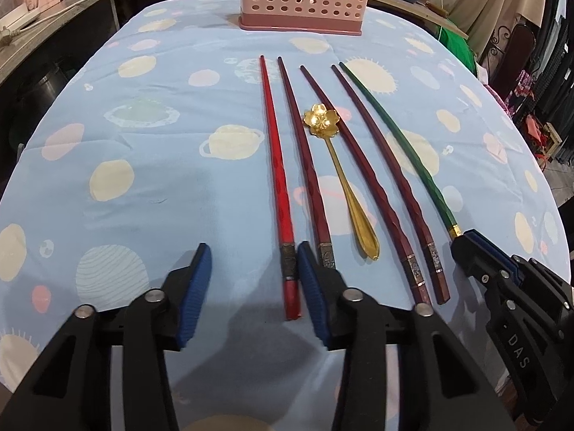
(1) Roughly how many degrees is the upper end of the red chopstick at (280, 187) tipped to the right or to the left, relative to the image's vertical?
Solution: To the left by 7 deg.
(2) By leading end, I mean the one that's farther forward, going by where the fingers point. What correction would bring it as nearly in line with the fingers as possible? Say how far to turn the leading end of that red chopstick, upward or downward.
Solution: Turn it downward by 42 deg.
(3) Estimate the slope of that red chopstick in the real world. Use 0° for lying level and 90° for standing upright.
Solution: 0 deg.
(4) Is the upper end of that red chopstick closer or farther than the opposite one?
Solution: Farther.
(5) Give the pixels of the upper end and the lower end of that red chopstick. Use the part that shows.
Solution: (261, 55) and (294, 319)
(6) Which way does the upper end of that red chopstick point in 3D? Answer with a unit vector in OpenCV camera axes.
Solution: [-0.11, -0.90, 0.42]
